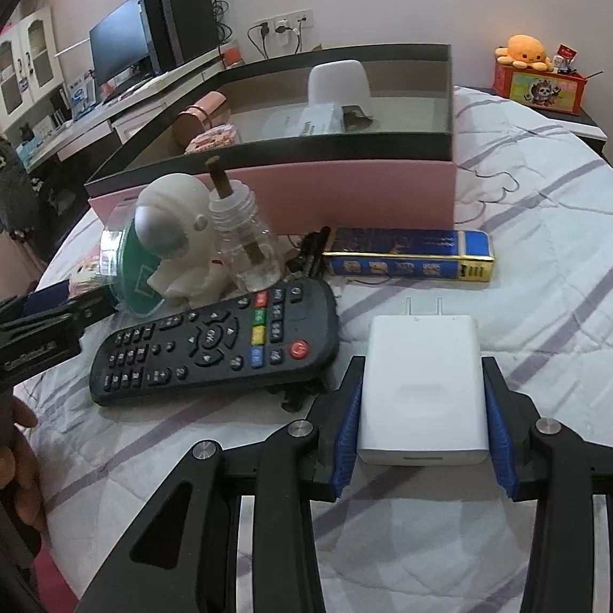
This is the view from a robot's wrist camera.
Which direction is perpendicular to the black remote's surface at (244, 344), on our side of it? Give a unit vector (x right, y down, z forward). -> (-0.35, -0.57, -0.74)
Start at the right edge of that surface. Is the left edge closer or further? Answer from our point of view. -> Further.
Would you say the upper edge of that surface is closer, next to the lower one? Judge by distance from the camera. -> No.
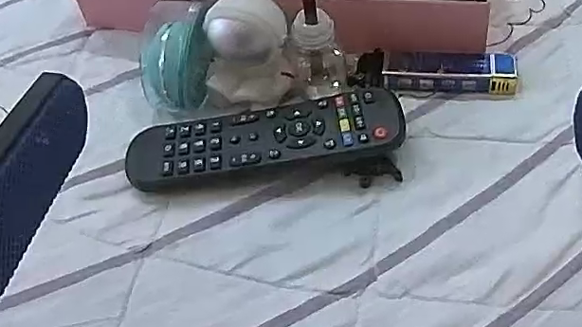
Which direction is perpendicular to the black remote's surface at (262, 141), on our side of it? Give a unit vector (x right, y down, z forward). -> (-0.20, -0.60, -0.78)
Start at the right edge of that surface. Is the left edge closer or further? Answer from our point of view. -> Further.
